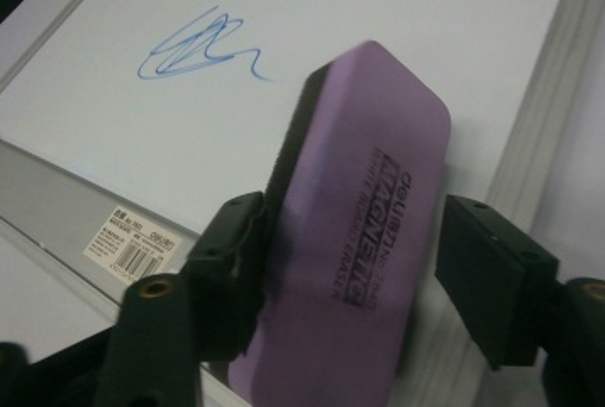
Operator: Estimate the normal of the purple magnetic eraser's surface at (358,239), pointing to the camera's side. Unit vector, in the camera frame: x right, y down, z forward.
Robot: (0.53, -0.05, -0.85)
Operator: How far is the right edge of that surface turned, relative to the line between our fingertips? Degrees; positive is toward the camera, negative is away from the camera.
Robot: -34
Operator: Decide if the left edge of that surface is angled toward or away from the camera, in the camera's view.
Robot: toward the camera
